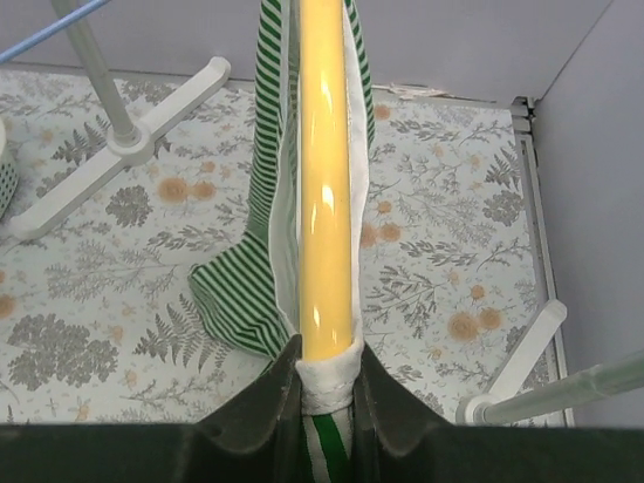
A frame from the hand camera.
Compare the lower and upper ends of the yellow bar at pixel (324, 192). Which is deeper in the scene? upper
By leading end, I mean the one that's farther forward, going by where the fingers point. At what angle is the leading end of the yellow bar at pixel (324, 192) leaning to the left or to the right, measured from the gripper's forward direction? left by 2°
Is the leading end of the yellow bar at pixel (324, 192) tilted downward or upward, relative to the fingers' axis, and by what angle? up by 33°
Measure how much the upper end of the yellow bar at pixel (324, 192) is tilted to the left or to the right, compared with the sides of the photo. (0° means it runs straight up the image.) left by 1°
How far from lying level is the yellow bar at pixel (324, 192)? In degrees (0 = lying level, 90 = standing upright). 12°
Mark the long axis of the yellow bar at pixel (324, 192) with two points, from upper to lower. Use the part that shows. (320, 0) and (328, 359)
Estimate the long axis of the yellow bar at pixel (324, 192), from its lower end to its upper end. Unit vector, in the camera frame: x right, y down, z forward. [-0.02, -0.98, 0.22]
